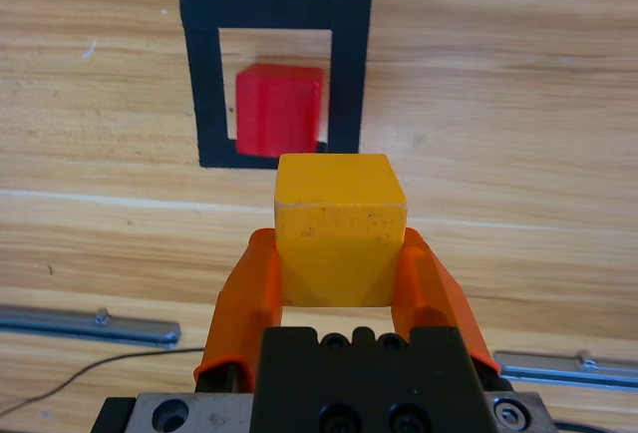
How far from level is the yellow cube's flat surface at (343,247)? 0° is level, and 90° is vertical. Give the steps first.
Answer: Normal (right, down, forward): (0.00, 0.49, -0.87)
Up: (-0.10, 0.48, -0.87)
Result: 6 degrees
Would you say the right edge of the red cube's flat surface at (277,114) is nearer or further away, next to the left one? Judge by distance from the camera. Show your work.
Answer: Normal (right, down, forward): (-0.08, 0.49, -0.87)
Result: Nearer
